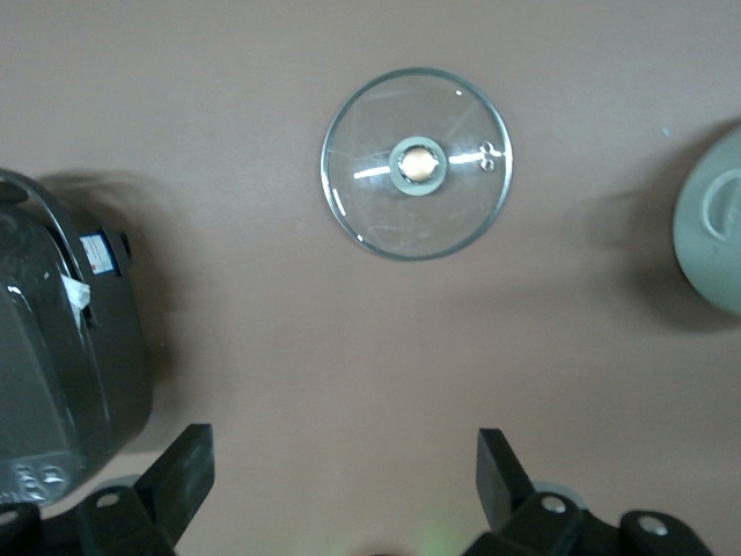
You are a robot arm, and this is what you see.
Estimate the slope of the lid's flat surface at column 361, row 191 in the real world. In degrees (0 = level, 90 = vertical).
0°
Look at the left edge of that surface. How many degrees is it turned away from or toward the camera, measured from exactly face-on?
4° away
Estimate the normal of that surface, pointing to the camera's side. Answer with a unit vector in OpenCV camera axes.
(-0.06, 0.19, -0.98)
